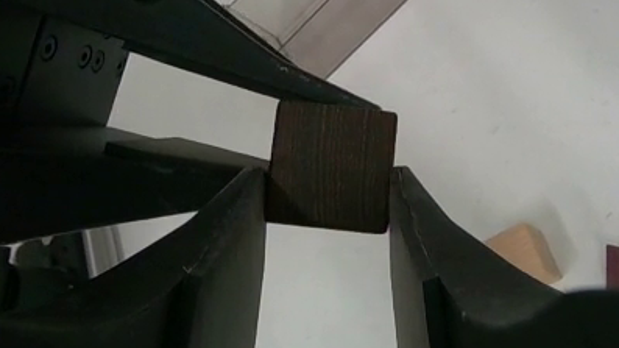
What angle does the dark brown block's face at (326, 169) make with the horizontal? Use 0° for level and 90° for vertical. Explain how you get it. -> Normal (right, down, forward): x=-0.01, y=0.01, z=-1.00
Up: x=-0.61, y=-0.24, z=-0.76
Result: 41°
